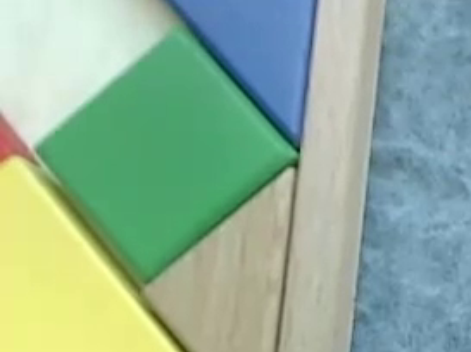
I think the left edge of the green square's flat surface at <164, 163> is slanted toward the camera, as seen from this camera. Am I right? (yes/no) no
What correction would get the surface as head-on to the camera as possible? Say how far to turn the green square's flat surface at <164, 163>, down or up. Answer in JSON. {"turn": "down", "degrees": 26}
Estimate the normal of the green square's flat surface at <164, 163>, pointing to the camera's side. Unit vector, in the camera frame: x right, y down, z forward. x=-0.40, y=-0.38, z=-0.83
